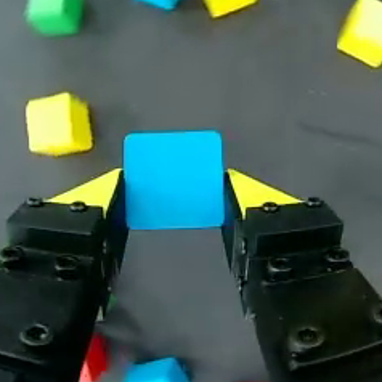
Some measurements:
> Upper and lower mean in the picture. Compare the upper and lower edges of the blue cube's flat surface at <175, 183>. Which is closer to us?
lower
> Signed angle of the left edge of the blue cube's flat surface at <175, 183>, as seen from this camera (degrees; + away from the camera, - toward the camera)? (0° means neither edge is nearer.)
-1
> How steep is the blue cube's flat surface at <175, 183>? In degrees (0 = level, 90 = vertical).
21°
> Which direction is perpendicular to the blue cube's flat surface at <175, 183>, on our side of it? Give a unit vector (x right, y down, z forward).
x=0.06, y=-0.28, z=-0.96
